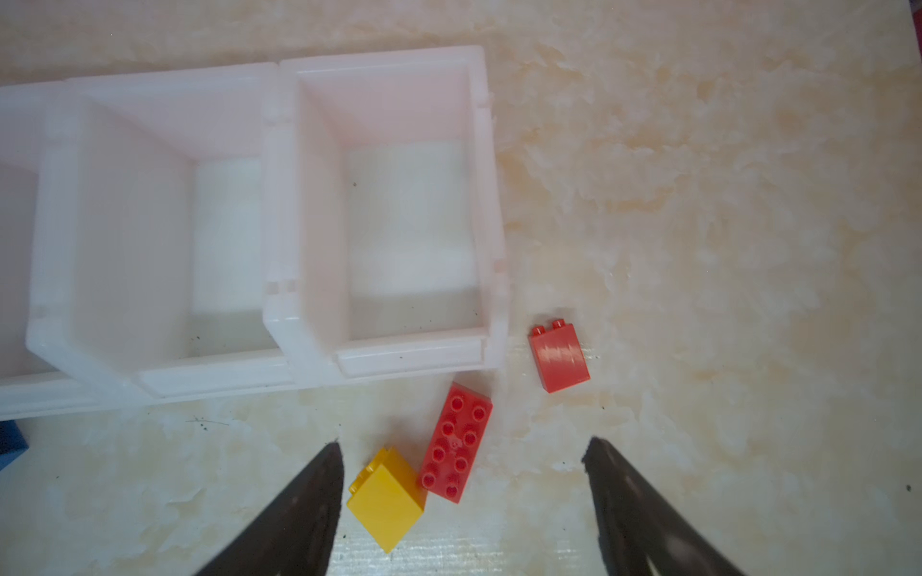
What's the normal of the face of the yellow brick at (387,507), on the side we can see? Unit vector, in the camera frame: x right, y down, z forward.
[-0.01, -0.10, -1.00]

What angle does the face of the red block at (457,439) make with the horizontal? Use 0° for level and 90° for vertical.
2 degrees

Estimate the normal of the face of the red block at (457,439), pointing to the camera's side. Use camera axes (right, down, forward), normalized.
[-0.02, -0.12, -0.99]

